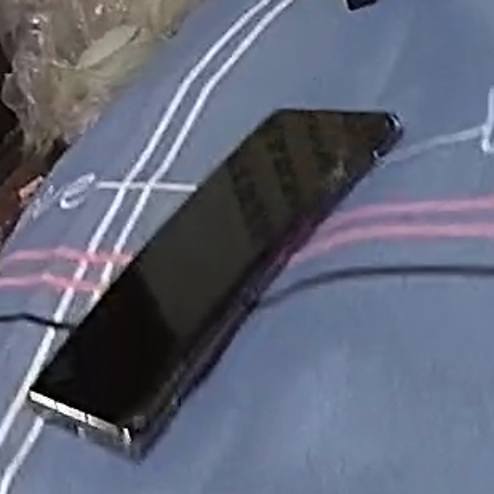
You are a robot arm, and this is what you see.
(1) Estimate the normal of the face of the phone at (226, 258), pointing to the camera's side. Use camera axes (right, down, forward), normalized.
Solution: (-0.43, -0.75, -0.50)
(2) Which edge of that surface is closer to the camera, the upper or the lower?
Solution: lower
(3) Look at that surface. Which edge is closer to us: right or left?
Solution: right
